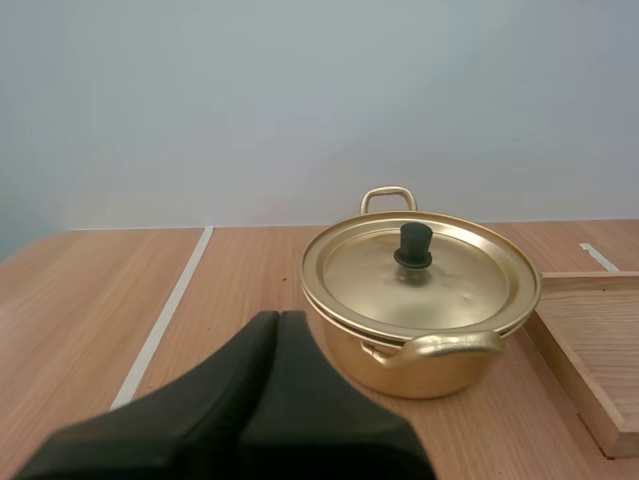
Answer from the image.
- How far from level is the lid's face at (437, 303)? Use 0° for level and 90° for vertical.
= 2°
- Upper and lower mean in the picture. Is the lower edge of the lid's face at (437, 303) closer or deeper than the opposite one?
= Closer
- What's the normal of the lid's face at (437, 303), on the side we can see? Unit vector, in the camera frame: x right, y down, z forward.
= x=-0.05, y=-0.88, z=-0.47
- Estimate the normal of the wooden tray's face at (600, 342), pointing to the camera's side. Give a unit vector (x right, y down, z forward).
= x=-0.04, y=-0.87, z=-0.49
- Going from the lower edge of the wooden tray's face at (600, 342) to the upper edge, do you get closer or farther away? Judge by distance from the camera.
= Farther away
